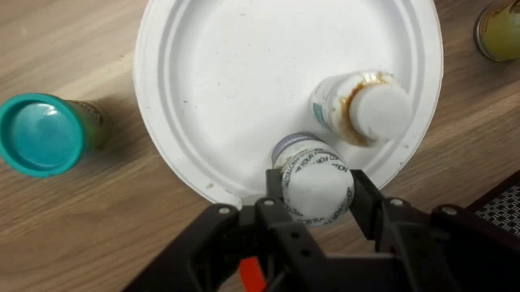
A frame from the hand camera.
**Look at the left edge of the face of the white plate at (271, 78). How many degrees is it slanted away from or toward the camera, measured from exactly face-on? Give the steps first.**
Normal (right, down, forward): x=0.05, y=0.22, z=-0.97
Result: toward by 5°

